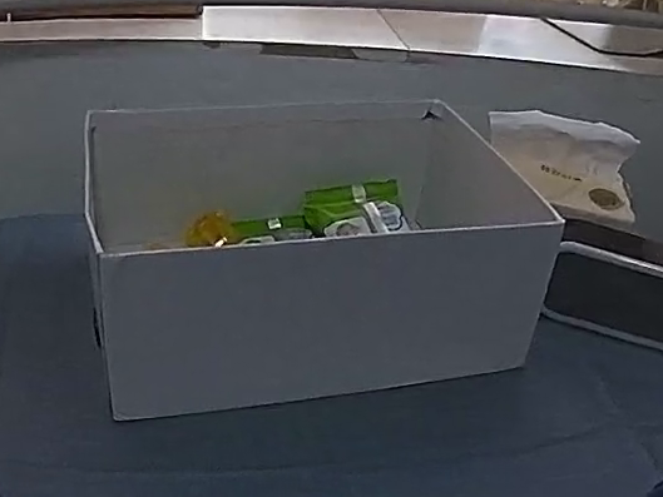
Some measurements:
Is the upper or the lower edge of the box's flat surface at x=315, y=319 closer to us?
the upper edge

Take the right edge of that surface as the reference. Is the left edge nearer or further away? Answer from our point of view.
nearer

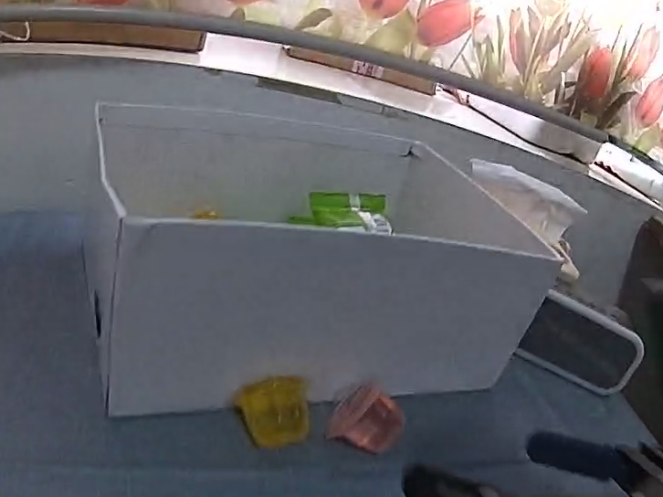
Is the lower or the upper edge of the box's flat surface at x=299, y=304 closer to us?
the upper edge

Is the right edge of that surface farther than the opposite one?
yes

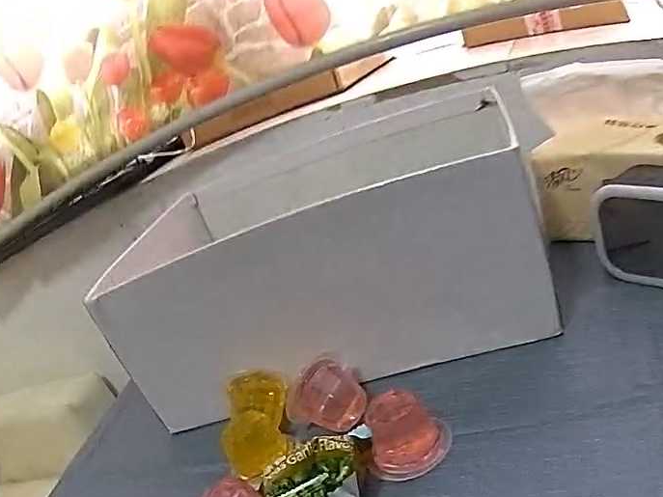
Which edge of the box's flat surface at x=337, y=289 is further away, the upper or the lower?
the lower edge

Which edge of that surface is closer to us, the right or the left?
the right edge

